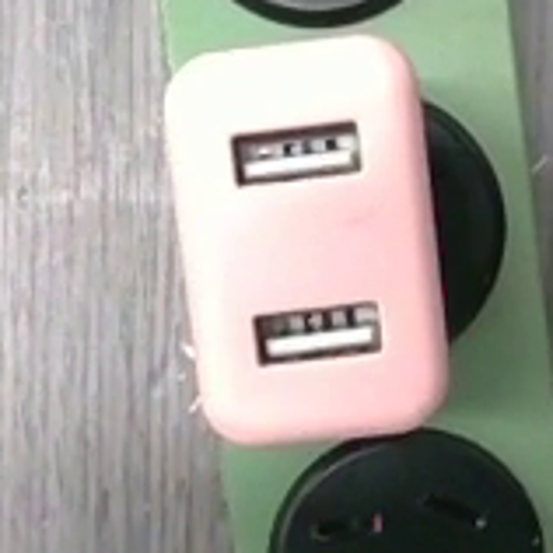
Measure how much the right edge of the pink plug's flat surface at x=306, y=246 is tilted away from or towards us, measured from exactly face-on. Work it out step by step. Normal (right, down, forward): x=-0.02, y=0.03, z=-1.00
Result: 0°
